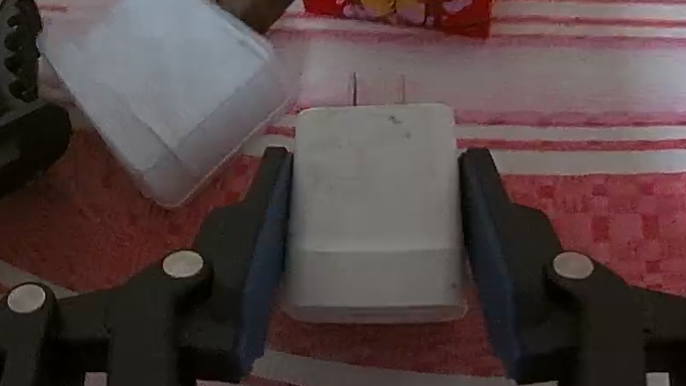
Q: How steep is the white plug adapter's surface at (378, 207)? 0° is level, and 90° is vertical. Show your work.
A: Normal (right, down, forward): (-0.12, -0.39, -0.91)
Up: (-0.17, -0.41, -0.90)
Result: 3°
